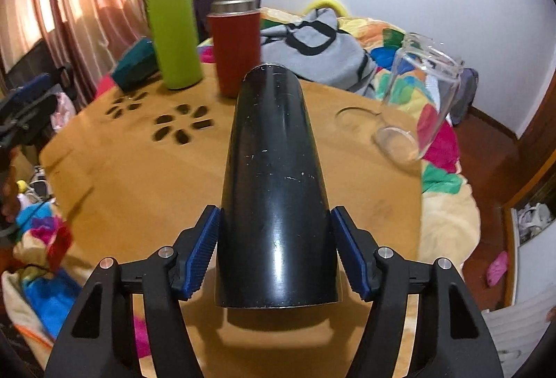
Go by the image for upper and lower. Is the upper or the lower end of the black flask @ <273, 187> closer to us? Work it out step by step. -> Ends: lower <283, 309>; upper <263, 63>
Axis, upper to lower (right, down, forward): (0.08, 0.86, -0.50)
Result: Lower
